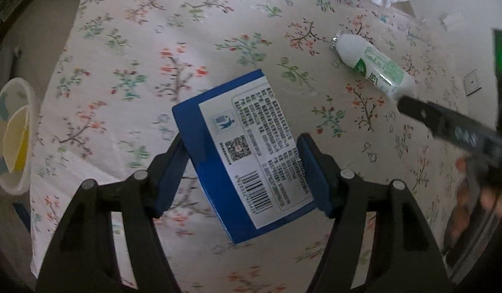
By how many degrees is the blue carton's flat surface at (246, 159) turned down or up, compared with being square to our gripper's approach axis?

32° up.

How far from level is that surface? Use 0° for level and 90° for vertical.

9°.

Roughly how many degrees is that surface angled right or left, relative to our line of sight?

7° right.

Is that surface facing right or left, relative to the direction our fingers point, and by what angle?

6° right.

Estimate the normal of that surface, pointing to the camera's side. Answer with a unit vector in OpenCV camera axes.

(0.14, 0.02, -0.99)

